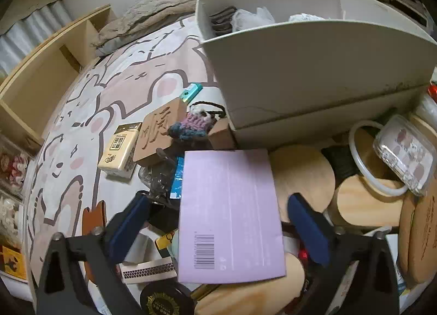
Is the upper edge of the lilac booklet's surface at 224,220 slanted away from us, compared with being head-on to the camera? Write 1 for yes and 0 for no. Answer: 1
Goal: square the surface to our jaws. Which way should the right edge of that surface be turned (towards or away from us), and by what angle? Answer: turn it away from us by 3 deg
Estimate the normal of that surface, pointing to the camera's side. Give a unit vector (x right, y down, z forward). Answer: (-0.03, -0.54, -0.84)
